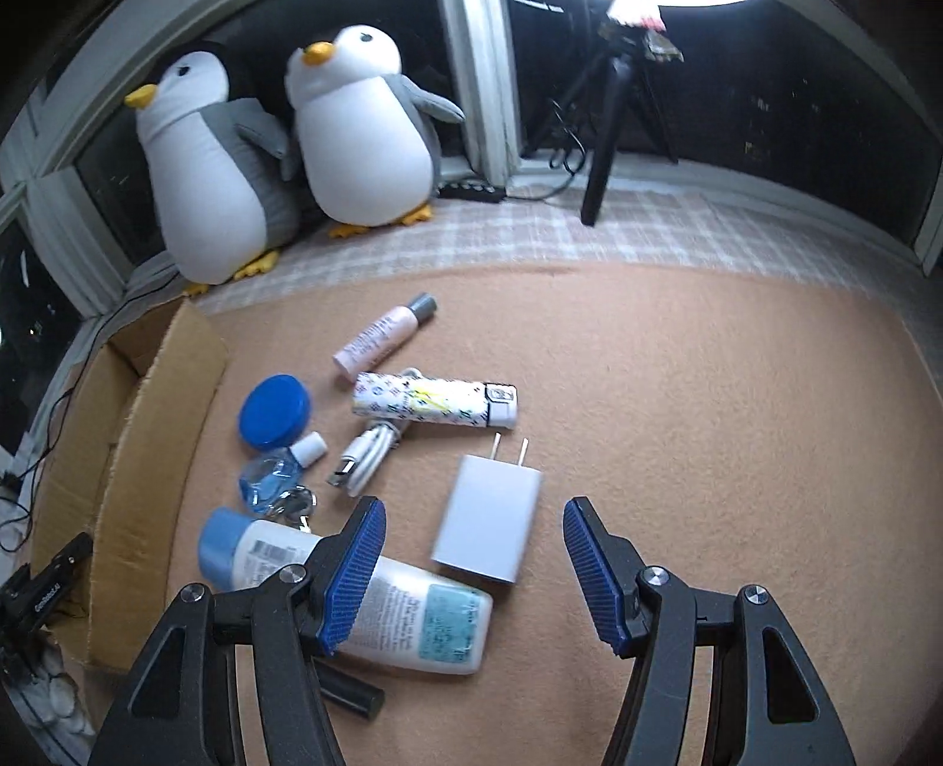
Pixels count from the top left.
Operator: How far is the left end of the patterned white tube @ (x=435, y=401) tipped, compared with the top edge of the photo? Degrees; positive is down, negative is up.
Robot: -6
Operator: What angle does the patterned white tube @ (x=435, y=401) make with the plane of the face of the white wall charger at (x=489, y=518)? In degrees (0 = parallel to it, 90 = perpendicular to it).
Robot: 11 deg.
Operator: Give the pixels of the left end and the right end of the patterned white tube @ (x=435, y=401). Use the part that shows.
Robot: (x=353, y=392) and (x=517, y=410)
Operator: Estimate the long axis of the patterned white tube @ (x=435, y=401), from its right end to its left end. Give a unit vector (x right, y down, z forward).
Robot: (-0.99, -0.11, 0.01)
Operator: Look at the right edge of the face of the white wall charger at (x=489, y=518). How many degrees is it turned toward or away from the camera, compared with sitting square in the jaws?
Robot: 8 deg toward the camera.
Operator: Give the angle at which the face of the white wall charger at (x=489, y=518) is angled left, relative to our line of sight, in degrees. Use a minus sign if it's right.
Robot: 6
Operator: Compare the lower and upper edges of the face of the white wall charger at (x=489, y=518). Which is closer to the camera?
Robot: The lower edge.
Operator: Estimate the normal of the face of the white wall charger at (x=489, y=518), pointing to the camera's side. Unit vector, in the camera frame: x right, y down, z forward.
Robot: (-0.14, -0.57, -0.81)
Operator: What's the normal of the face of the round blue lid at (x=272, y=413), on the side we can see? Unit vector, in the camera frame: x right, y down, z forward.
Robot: (-0.10, -0.55, -0.83)
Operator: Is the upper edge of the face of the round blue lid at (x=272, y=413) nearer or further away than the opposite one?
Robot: Further away.
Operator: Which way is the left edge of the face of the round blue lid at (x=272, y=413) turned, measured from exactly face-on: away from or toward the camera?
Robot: Away from the camera.
